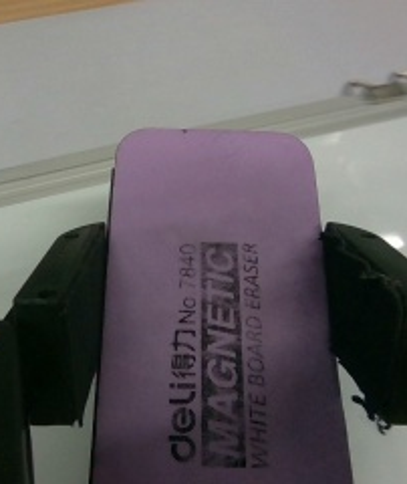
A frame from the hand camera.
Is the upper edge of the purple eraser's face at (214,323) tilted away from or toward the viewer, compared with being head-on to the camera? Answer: Away from the viewer.
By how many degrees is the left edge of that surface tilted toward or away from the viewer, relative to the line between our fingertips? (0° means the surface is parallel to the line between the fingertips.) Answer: 2° toward the viewer.
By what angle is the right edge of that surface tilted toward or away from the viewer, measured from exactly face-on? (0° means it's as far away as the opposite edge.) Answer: 7° away from the viewer.
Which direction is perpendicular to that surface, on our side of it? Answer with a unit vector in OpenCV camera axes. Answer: x=0.10, y=-0.41, z=-0.91
